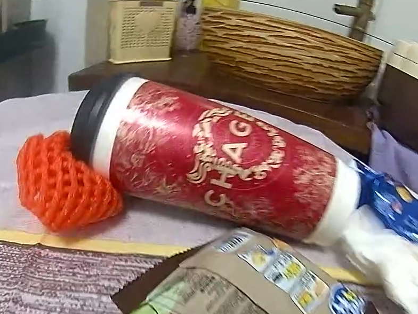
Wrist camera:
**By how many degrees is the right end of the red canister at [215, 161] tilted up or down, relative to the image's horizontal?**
20° down.

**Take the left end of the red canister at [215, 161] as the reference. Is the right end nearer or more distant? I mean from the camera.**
More distant.

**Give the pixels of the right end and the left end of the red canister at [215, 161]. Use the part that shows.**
[350, 219] and [75, 118]

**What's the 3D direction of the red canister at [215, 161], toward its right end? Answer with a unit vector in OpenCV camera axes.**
x=0.92, y=0.34, z=0.20

